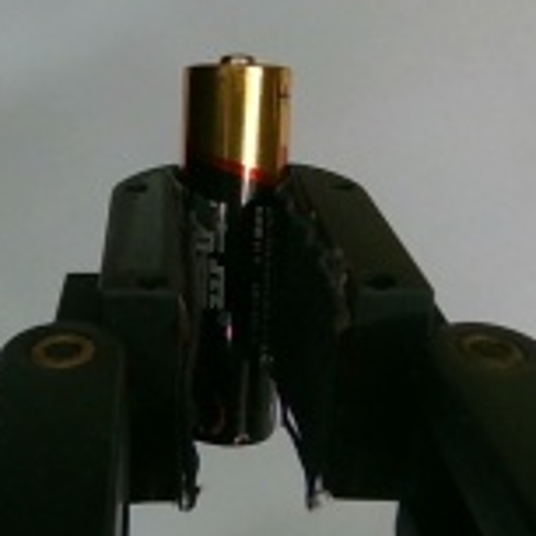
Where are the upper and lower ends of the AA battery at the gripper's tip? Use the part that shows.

x=238, y=57 and x=232, y=443

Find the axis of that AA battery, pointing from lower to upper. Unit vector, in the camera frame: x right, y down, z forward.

[0.02, -0.99, -0.14]

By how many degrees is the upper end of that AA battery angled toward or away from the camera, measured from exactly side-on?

7° toward the camera

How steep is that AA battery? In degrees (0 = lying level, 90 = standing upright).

8°

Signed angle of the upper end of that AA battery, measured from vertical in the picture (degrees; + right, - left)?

1

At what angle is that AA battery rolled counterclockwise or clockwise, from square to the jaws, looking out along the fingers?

0°

